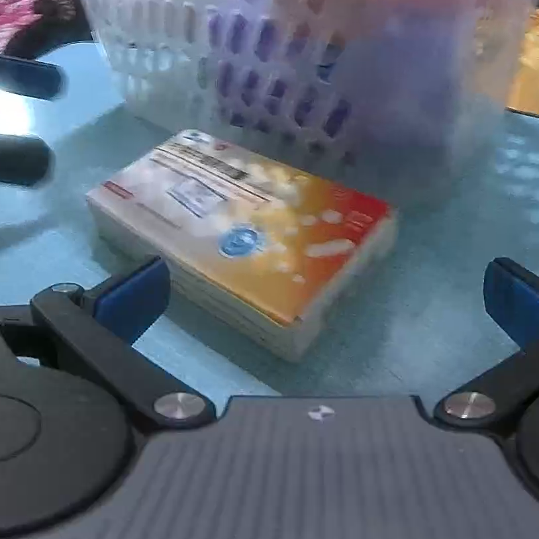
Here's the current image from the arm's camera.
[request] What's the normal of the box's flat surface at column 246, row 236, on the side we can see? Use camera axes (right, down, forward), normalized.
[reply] (-0.15, -0.63, -0.76)
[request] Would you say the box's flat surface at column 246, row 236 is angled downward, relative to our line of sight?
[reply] no
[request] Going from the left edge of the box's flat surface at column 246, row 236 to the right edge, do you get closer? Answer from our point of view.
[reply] yes
